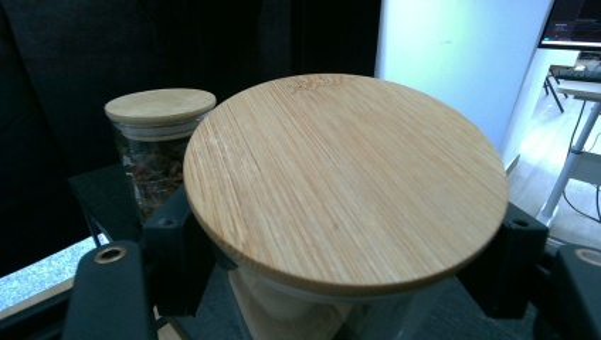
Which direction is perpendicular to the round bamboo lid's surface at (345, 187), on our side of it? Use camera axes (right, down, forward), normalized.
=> (0.01, -0.73, -0.68)
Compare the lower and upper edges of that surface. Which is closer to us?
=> Lower.
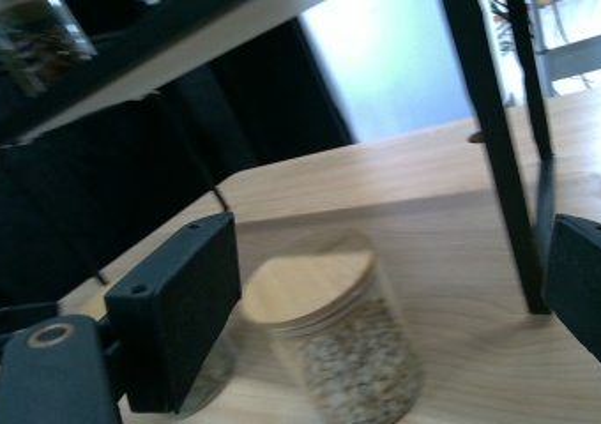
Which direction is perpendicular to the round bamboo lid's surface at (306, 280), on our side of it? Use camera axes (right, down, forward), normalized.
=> (-0.43, -0.83, -0.35)
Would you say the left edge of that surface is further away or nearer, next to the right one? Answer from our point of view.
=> Further away.
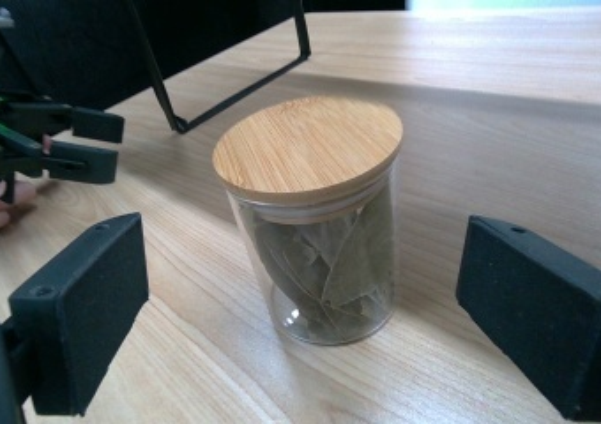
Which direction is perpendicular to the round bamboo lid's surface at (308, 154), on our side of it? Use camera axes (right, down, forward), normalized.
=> (-0.17, -0.76, -0.62)
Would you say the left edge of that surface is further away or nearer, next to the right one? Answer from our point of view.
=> Further away.
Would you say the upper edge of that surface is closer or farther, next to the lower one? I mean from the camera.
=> Farther.
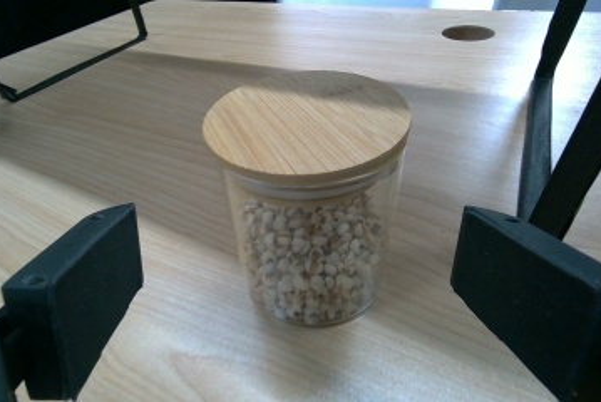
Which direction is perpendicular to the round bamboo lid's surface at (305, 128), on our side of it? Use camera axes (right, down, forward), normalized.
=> (-0.04, -0.75, -0.66)
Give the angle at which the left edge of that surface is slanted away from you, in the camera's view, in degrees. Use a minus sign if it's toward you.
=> 5
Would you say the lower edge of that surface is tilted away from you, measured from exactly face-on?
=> No.
